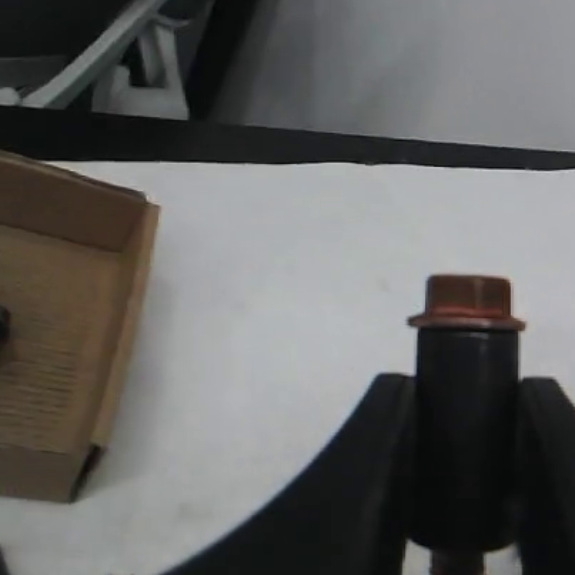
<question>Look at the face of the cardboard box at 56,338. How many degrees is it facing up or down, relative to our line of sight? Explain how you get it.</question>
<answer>Normal (right, down, forward): x=0.33, y=-0.70, z=-0.64
Result: Up by 41 degrees</answer>
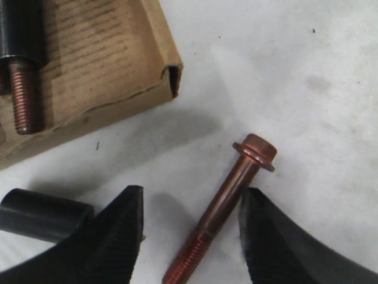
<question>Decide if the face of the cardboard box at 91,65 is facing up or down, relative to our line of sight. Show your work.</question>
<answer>Normal (right, down, forward): x=-0.01, y=-0.10, z=-1.00
Result: Up</answer>
